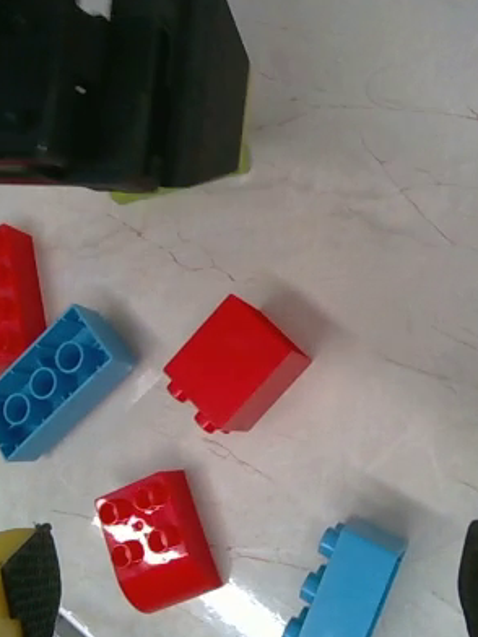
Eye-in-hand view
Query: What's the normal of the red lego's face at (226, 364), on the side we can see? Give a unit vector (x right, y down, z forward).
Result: (-0.33, -0.16, -0.93)
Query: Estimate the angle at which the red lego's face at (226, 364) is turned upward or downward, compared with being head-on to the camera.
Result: up by 5°
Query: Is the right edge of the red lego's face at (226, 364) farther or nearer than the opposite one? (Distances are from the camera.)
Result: nearer
